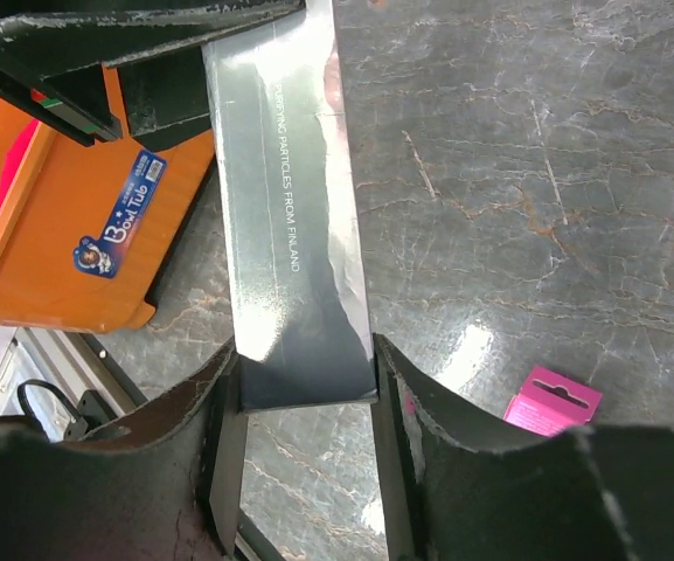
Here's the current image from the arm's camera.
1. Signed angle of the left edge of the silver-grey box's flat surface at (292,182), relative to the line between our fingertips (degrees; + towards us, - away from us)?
-10
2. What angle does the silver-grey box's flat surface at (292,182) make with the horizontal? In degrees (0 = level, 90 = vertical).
26 degrees
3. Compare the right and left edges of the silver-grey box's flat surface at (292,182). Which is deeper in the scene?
left
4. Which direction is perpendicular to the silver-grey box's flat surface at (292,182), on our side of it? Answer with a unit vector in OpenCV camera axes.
x=-0.12, y=-0.03, z=-0.99
